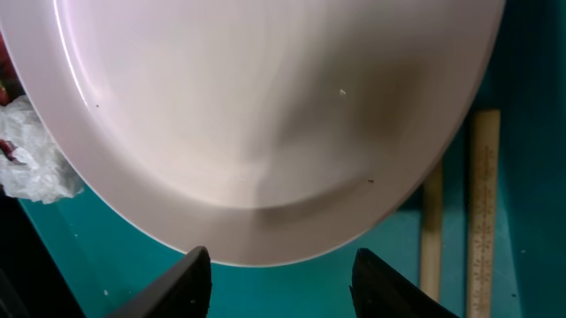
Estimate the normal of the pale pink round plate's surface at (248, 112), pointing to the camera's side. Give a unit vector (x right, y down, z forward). x=-0.36, y=0.34, z=-0.87
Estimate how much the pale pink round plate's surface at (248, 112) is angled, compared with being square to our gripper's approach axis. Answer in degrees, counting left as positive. 21
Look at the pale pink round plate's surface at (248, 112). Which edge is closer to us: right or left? Right.
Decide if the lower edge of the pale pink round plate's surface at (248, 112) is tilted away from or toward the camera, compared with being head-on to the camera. Away.
